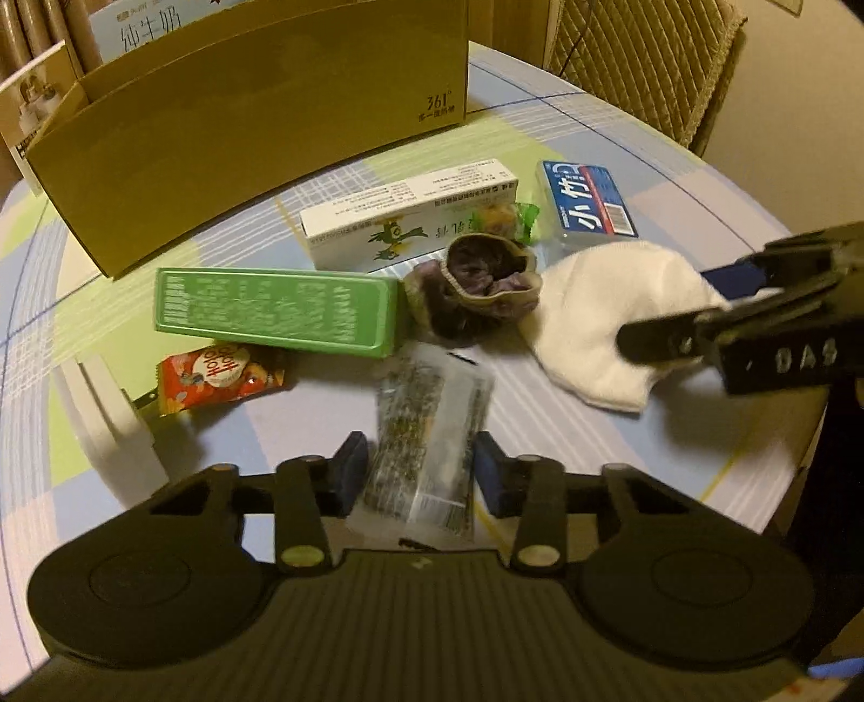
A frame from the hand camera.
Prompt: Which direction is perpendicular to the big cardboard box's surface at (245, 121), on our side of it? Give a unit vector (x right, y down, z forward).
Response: x=0.55, y=0.73, z=-0.40

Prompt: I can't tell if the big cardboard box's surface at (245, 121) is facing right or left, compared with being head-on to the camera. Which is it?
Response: Right

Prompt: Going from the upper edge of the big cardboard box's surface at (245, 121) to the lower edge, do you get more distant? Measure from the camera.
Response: Yes

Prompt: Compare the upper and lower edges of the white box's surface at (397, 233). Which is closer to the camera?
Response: The upper edge

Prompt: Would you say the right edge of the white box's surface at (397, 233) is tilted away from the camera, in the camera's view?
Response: Yes

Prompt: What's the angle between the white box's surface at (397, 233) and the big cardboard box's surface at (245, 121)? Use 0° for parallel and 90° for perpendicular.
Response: 13°

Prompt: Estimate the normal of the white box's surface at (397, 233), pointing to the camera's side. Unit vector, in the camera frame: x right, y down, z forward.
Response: x=0.39, y=0.73, z=-0.57

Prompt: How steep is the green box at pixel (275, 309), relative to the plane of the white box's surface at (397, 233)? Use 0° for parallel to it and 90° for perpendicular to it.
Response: 31°

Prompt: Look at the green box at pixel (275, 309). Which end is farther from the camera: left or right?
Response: The left end

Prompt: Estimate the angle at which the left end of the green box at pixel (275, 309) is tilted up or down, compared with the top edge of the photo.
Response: Up by 6°

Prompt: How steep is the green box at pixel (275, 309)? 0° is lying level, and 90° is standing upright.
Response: 1°

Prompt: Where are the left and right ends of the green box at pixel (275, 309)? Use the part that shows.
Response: (154, 298) and (398, 321)

